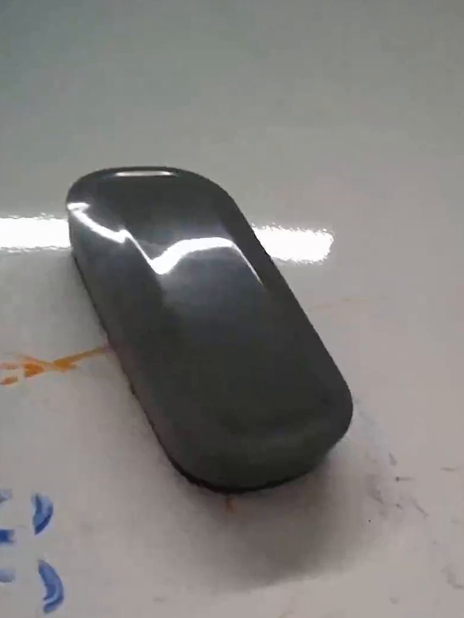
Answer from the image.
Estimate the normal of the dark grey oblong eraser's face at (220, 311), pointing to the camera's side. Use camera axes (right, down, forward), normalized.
x=0.19, y=-0.71, z=-0.68

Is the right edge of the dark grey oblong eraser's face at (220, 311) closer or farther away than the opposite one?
farther away

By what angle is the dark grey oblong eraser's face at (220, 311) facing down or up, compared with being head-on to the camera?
46° up

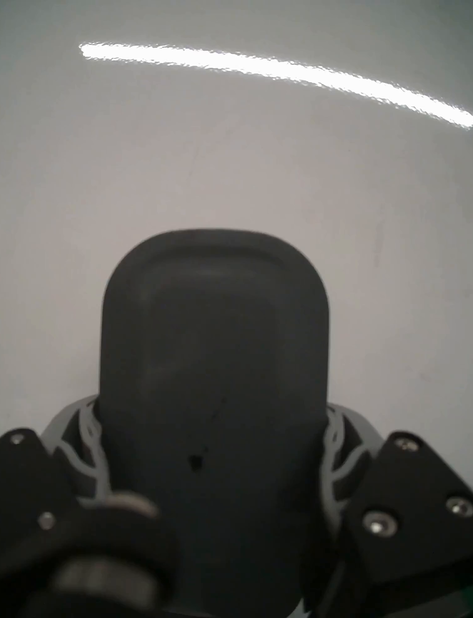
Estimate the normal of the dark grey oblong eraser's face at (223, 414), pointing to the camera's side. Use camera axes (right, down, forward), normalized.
x=0.11, y=-0.02, z=-0.99

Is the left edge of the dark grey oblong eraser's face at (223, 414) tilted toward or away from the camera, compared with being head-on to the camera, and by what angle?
4° toward

